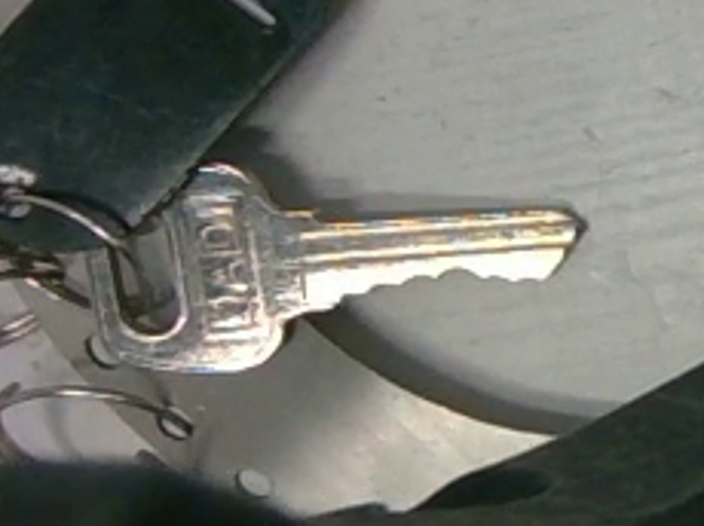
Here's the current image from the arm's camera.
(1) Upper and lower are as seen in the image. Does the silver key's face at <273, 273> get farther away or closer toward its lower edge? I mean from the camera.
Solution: farther away
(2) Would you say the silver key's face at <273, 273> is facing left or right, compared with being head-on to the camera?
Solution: left
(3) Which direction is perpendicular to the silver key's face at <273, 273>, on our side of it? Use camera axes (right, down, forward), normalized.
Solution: [-0.47, 0.33, -0.82]
